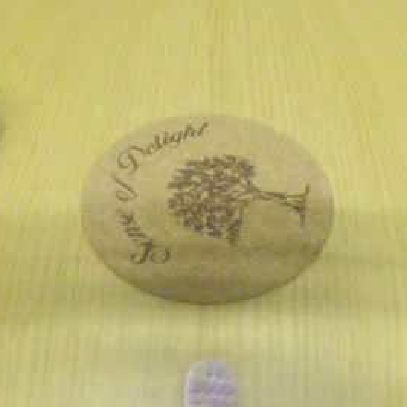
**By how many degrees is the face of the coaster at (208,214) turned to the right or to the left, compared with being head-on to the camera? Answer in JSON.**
{"direction": "right", "degrees": 2}

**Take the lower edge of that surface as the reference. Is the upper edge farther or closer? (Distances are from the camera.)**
Farther.

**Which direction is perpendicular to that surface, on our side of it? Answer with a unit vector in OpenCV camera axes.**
[0.02, -0.57, -0.82]

